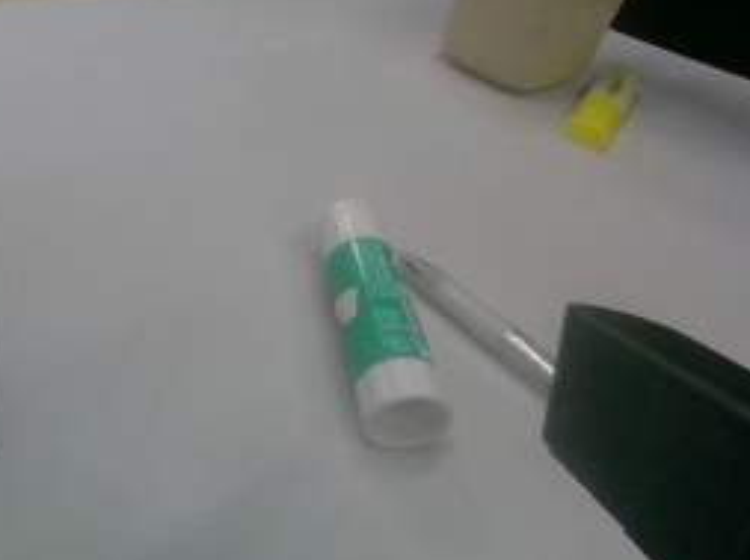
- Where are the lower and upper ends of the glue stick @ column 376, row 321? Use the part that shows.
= column 416, row 445 and column 338, row 202
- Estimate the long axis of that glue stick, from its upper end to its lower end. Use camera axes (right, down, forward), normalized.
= x=0.22, y=0.67, z=-0.71
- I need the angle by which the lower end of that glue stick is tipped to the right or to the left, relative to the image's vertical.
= 18° to the right
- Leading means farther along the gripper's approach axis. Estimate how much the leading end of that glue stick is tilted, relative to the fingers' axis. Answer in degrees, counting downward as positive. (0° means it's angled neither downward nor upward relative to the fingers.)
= -26
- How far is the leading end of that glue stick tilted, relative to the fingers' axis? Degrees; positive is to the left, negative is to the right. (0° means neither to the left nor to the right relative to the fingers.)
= 2
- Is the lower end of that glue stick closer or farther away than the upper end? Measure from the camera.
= closer
